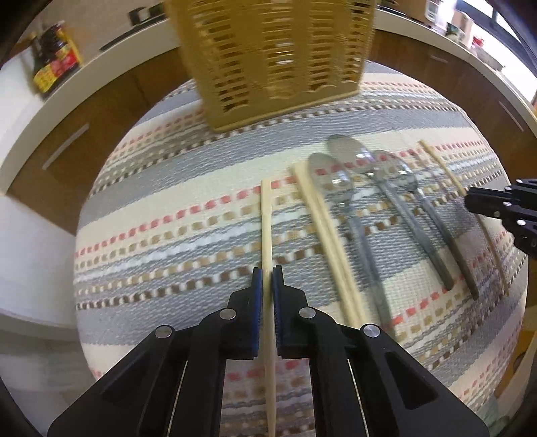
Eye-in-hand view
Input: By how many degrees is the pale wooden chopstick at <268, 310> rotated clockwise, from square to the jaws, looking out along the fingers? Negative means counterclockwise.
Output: -2
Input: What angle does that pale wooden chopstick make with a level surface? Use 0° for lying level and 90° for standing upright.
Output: 1°
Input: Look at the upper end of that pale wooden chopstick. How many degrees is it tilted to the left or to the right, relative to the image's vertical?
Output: 1° left
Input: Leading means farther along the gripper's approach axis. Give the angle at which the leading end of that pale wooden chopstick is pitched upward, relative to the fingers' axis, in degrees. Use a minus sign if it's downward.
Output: 54
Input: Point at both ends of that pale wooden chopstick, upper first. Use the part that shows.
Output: <265, 178> and <271, 436>
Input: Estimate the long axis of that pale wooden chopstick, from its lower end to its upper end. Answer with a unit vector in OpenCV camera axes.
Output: x=-0.02, y=-0.93, z=0.38
